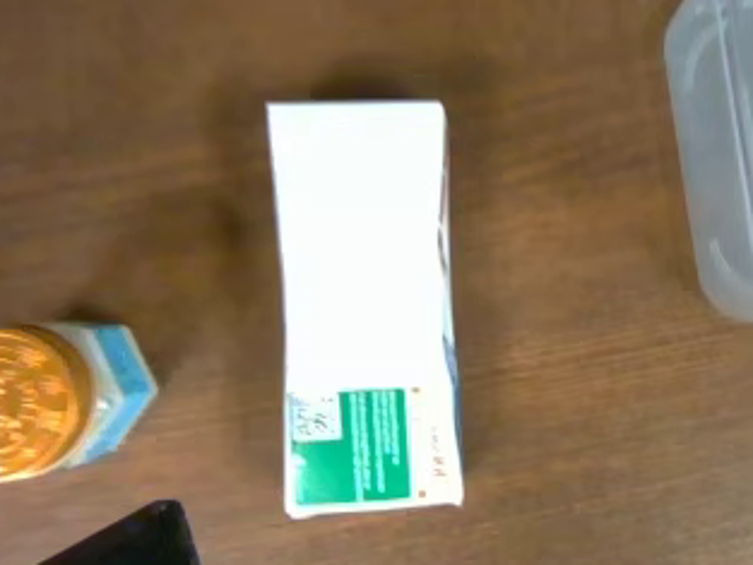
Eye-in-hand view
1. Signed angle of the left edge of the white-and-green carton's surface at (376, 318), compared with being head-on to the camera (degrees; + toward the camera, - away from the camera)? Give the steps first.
Normal (right, down, forward): (-0.10, -0.01, -1.00)
Result: -6
